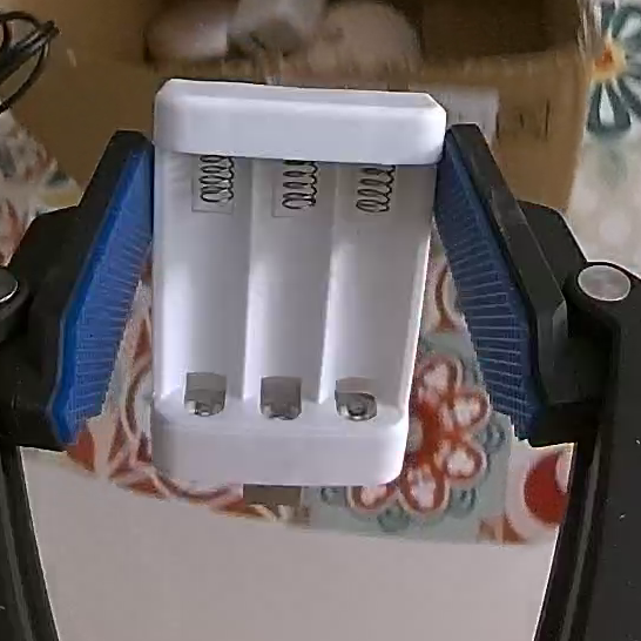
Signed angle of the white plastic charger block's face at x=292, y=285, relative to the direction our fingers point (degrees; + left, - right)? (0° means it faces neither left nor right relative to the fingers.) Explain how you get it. Normal (right, down, forward): (-0.06, 0.41, -0.91)
Fingers: (-0.03, -0.68, 0.73)
Result: 6
